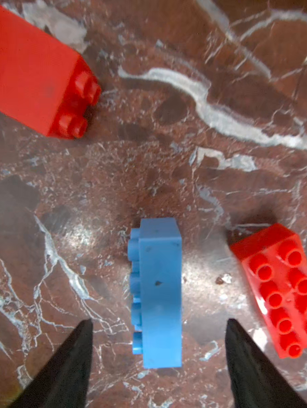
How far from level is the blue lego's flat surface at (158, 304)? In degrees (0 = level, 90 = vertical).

0°

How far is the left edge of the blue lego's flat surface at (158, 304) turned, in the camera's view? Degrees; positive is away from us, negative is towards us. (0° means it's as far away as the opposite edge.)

-3

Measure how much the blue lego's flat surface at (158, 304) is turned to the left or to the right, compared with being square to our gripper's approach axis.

to the right by 2°

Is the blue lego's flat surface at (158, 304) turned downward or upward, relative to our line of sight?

downward

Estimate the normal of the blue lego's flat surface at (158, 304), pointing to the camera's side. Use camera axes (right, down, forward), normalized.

[0.02, 0.22, -0.98]

